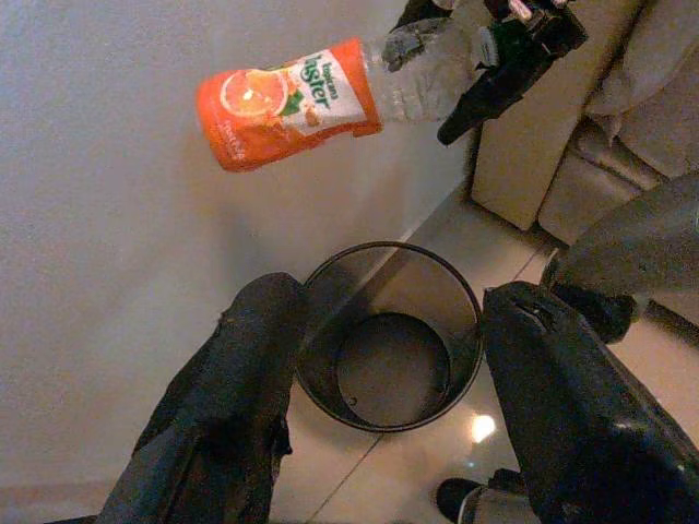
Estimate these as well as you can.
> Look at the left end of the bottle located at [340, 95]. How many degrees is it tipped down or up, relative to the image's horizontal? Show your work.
Ends: left [205, 135]; right [481, 53]
Result: 17° down.
